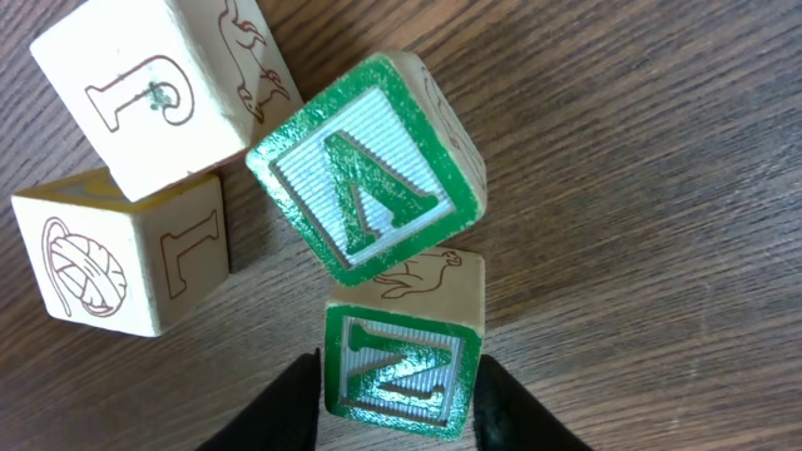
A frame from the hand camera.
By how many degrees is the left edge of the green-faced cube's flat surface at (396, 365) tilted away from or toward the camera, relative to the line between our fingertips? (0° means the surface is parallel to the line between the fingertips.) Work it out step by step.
Normal (right, down, forward): [-0.16, 0.32, -0.93]
Line between the fingertips: [1.00, 0.01, 0.00]
Result: 9° away from the camera
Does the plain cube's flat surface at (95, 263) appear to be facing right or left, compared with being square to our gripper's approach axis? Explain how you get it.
Normal (right, down, forward): [-0.18, 0.38, -0.91]
Fingers: [0.00, -0.42, 0.91]
Result: Left
